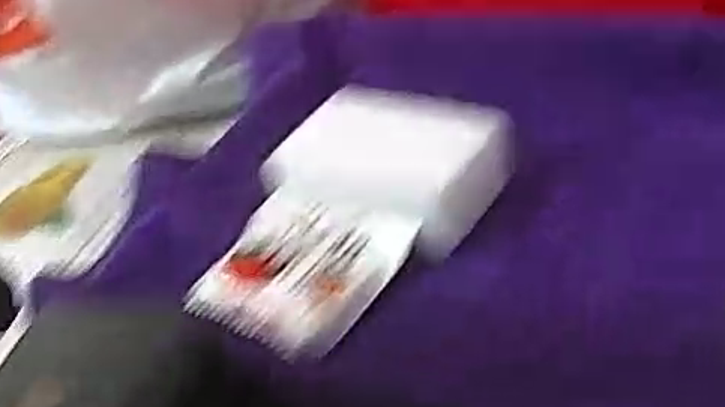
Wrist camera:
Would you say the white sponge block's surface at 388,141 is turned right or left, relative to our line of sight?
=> left
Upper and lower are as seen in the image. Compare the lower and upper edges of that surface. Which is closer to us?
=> the lower edge
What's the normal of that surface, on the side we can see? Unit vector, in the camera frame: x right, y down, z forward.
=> x=-0.27, y=-0.71, z=-0.65
